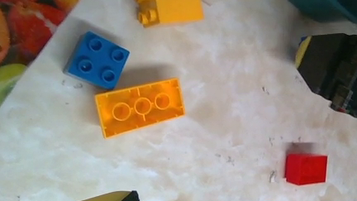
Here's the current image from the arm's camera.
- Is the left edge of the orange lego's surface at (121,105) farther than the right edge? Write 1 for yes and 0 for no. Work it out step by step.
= Normal (right, down, forward): x=0.46, y=0.03, z=-0.89
Result: 0
